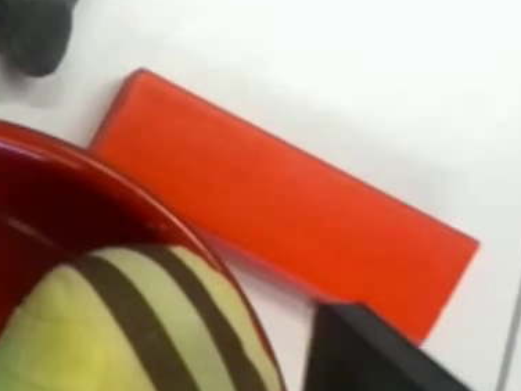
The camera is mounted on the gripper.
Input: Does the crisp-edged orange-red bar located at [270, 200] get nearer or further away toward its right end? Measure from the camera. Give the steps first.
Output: Ends: right [450, 303]; left [109, 107]
Axis, left to right (right, down, forward): [0.81, 0.51, 0.28]
Result: further away
